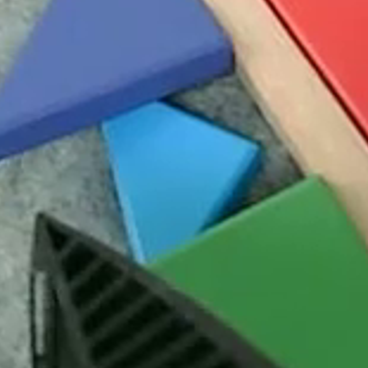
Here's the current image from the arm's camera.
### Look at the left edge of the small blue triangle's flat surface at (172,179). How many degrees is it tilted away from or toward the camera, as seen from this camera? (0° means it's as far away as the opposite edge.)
away by 9°

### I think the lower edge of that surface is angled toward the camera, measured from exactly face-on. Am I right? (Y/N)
Y

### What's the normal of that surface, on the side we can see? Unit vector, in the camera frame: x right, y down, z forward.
(-0.14, -0.40, -0.91)

